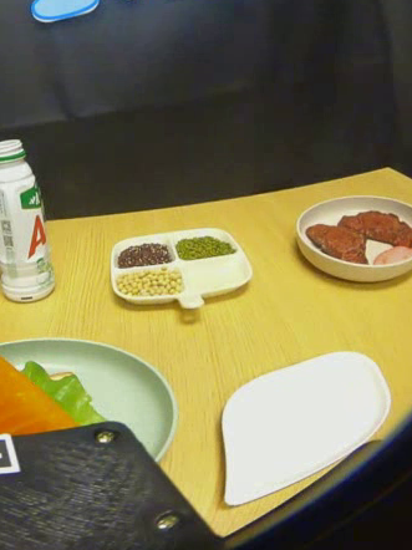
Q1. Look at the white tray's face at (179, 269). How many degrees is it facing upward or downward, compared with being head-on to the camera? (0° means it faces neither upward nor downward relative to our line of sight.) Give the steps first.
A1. Normal (right, down, forward): (0.02, -0.83, -0.56)
Result: Up by 57 degrees.

